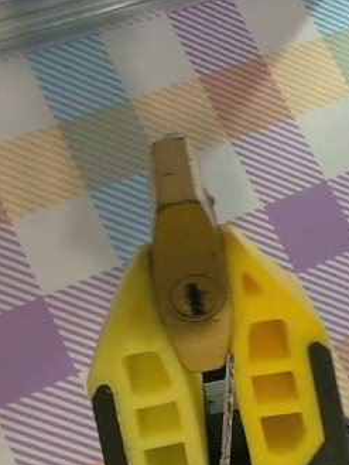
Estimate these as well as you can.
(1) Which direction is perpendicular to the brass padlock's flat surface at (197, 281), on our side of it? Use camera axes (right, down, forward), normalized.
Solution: x=0.01, y=0.44, z=-0.90
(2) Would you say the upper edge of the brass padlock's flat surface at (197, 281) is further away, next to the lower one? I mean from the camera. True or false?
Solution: False
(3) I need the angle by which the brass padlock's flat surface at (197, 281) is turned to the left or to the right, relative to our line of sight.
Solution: 3° right
